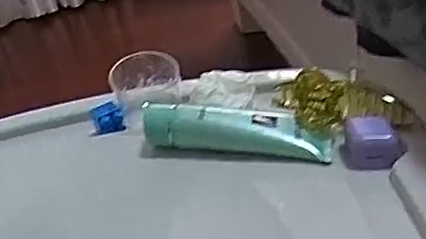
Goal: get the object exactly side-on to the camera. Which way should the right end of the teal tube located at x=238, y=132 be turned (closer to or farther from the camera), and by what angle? Turn it farther from the camera by 7 degrees
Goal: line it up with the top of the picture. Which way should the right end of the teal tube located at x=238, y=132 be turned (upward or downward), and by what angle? Turn it upward by 7 degrees
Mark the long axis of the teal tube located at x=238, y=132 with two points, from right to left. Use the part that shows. x=333, y=147 and x=142, y=122
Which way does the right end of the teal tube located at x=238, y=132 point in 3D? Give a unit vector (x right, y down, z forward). (0.99, 0.07, -0.16)
